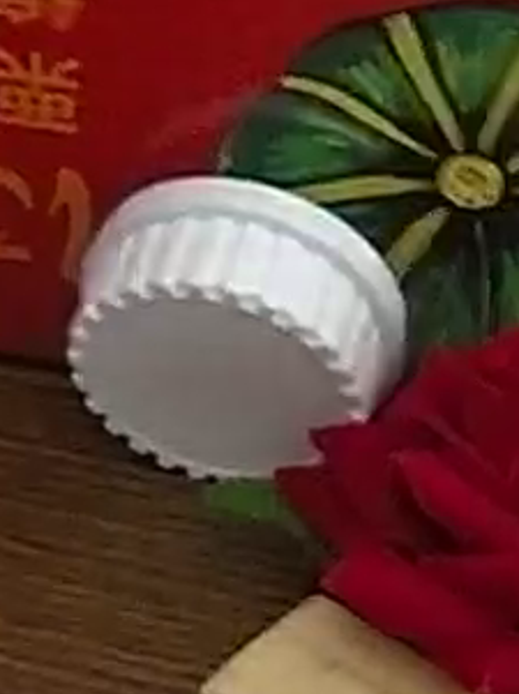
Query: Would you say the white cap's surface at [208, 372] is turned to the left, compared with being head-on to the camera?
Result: Yes
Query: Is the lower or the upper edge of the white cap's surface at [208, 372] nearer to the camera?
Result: The upper edge
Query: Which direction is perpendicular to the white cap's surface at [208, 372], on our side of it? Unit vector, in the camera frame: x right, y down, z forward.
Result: [-0.26, 0.60, -0.76]
